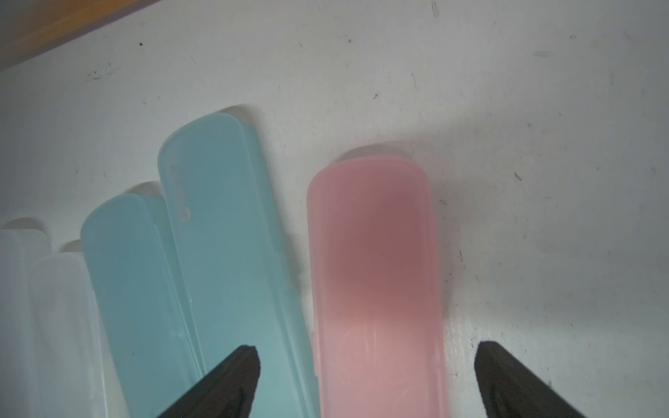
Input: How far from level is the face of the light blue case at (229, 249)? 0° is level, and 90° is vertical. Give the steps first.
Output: Normal (right, down, forward): [-0.24, -0.03, -0.97]
Up: [-0.26, 0.00, -0.96]
Result: 2°
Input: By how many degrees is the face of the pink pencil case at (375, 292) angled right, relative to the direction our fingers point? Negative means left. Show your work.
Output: Normal (right, down, forward): [-0.26, 0.02, -0.97]
Fingers: [0.04, -0.43, 0.90]
Result: -14
